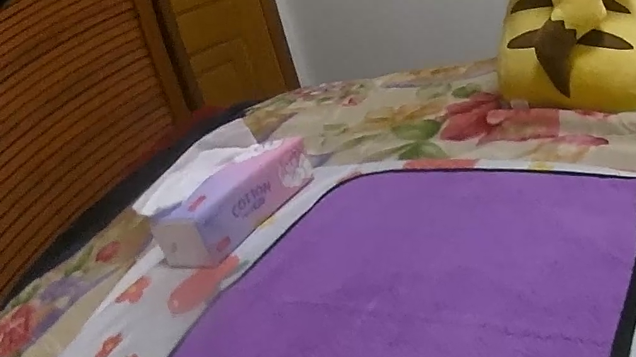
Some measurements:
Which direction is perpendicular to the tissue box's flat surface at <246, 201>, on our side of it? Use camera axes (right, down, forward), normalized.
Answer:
(0.75, 0.00, -0.66)
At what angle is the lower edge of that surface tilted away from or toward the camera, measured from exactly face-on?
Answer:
0 degrees.
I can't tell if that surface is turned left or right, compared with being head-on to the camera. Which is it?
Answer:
Right.
